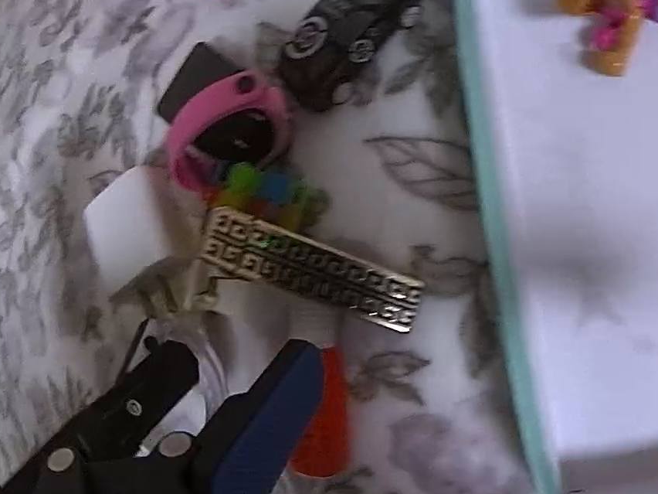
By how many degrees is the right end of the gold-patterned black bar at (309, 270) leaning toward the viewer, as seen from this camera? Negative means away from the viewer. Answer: 0
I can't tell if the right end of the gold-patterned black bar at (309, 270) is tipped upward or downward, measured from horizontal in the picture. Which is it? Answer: Down
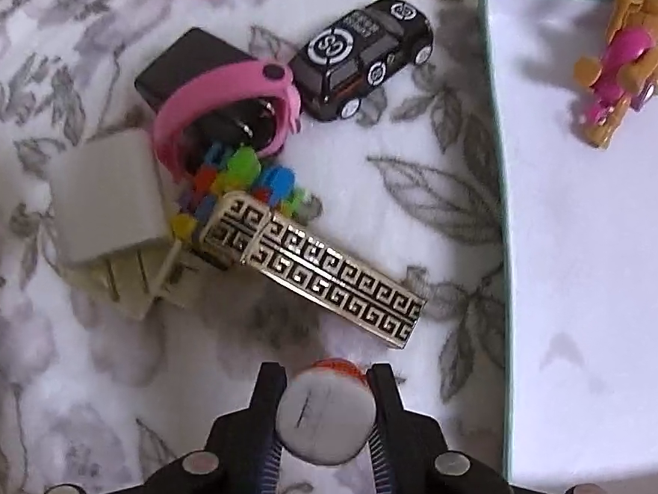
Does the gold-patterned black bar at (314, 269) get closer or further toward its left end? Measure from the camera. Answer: Closer
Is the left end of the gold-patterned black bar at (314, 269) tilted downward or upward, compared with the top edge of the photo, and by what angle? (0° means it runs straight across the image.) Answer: 29 degrees up
